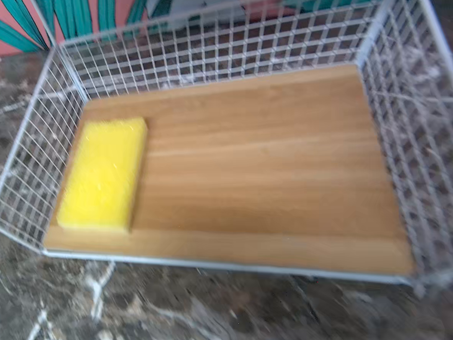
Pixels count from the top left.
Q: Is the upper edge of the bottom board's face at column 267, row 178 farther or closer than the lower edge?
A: farther
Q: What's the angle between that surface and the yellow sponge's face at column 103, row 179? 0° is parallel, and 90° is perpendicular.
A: 1 degree
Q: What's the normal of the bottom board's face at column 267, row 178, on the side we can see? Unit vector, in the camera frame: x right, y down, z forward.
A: [0.00, -0.56, -0.83]
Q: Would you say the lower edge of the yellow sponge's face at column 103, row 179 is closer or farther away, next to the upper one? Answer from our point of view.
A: closer
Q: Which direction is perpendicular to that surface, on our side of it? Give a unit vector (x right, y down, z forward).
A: [0.02, -0.55, -0.83]
